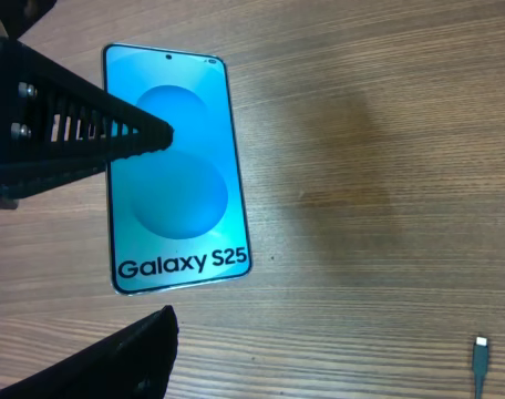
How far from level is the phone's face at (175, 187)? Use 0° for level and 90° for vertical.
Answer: 40°
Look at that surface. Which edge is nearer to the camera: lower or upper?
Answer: lower
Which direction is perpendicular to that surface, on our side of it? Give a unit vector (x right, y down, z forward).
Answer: (0.15, -0.27, -0.95)
